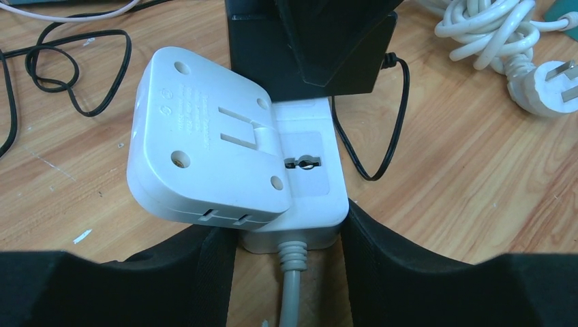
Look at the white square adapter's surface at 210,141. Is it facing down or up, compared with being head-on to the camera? up
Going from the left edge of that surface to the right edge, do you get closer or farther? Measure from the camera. farther
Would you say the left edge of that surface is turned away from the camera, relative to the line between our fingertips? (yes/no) no
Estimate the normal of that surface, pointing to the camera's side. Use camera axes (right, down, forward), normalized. x=0.62, y=-0.51, z=-0.60
